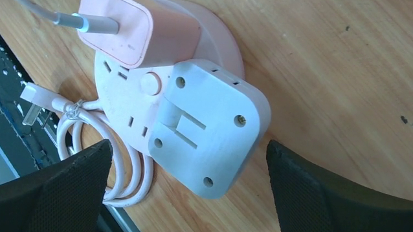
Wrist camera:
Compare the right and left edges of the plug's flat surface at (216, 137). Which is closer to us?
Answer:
right
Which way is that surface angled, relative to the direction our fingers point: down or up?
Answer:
up
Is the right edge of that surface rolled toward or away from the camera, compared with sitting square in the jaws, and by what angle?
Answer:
32 degrees toward
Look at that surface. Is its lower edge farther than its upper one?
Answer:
yes
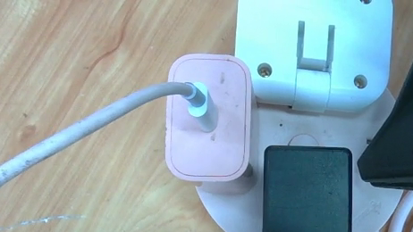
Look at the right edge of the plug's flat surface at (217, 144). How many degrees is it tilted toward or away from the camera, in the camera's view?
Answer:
5 degrees toward
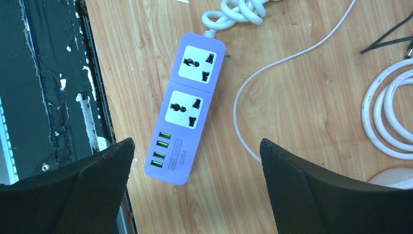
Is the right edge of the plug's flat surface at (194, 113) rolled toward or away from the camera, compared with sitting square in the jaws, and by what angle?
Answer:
1 degree toward
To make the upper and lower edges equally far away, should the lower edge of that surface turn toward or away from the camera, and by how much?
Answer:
turn it 1 degree away from the camera
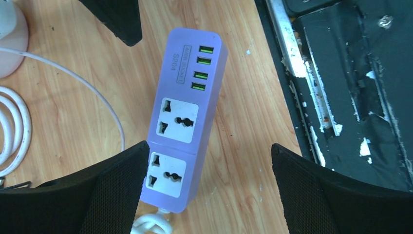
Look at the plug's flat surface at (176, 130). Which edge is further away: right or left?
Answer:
left
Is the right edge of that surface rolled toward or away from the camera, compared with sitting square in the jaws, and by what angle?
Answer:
13 degrees toward
